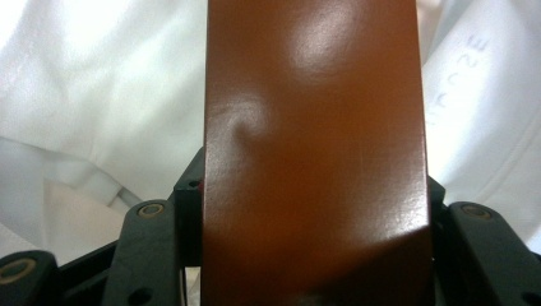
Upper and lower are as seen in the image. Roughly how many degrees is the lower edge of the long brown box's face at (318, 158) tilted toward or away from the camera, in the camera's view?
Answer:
6 degrees toward
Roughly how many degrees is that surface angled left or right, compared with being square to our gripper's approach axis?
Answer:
1 degree left
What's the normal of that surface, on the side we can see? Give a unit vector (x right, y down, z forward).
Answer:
x=-0.01, y=-0.12, z=-0.99
